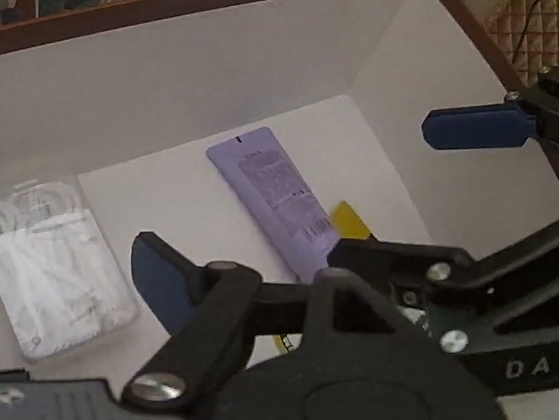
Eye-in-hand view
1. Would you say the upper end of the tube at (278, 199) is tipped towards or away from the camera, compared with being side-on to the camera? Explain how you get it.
Ends: upper (230, 130); lower (323, 270)
Axis, lower to upper (right, down, forward): (-0.52, -0.75, 0.41)
Result: Away from the camera.
